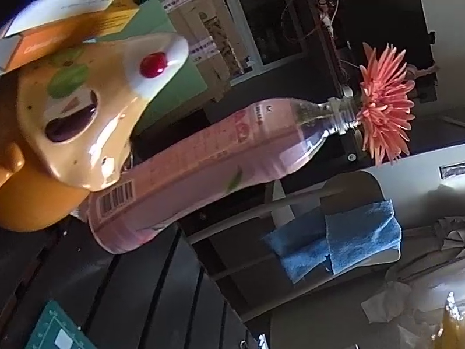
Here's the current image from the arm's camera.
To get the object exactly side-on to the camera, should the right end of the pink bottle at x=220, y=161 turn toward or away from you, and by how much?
turn it 13 deg away from me
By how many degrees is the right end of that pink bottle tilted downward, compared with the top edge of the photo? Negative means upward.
-27
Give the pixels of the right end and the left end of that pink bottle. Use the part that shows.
x=355, y=106 and x=96, y=238
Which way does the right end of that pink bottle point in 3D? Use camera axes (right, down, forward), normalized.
(0.89, -0.41, -0.20)
